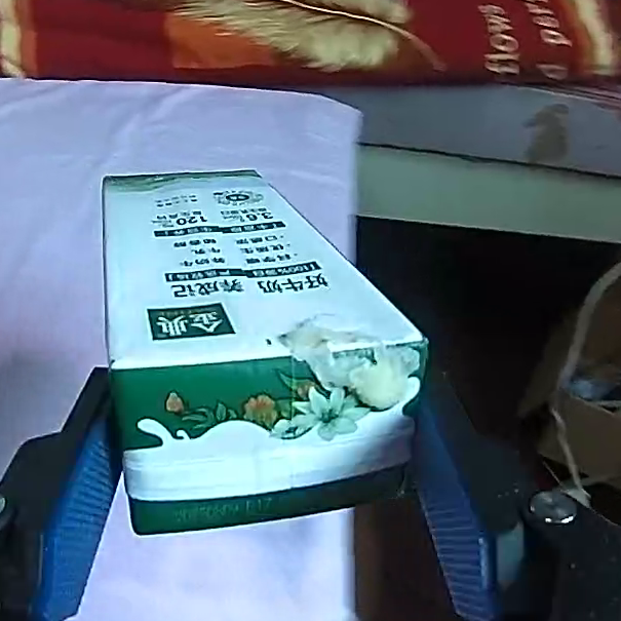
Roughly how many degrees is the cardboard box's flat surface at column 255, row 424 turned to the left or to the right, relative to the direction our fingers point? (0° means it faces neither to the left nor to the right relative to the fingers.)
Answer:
right by 10°
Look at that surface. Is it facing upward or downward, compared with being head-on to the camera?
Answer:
down
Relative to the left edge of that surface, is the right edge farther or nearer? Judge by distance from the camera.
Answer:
farther
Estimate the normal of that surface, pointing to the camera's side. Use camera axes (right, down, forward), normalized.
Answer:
(0.24, 0.30, -0.93)
